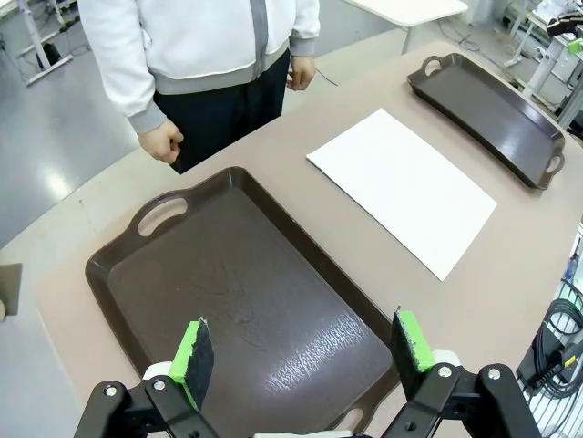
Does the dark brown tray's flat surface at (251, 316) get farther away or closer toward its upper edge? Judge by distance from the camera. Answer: Farther away
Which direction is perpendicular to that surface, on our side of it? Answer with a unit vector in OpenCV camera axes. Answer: x=0.05, y=-0.49, z=-0.87
